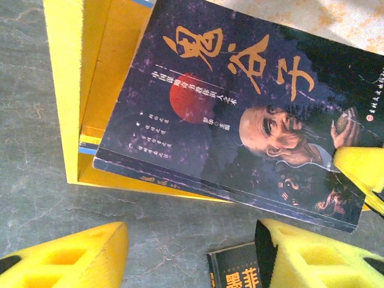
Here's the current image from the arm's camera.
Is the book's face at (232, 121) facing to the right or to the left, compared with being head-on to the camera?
right
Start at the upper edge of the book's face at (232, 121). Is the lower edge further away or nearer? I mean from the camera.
nearer
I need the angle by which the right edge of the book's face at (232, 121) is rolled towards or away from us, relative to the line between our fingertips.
away by 11°
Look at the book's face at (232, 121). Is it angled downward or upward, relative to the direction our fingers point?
up
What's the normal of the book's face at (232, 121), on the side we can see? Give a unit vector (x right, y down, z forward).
(0.17, -0.13, -0.98)
